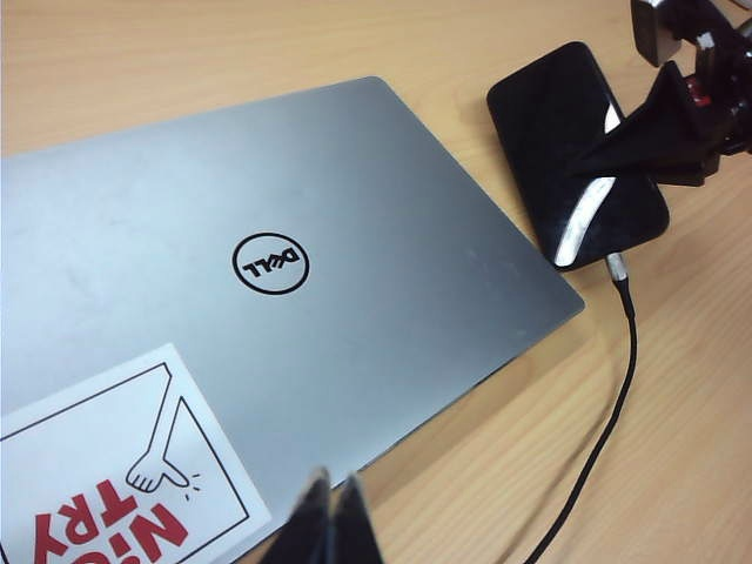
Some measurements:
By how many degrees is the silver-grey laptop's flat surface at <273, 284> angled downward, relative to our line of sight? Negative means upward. -32
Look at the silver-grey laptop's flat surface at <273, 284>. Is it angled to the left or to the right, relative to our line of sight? right
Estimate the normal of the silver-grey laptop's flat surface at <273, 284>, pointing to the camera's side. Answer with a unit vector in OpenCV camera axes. x=0.28, y=-0.54, z=-0.80
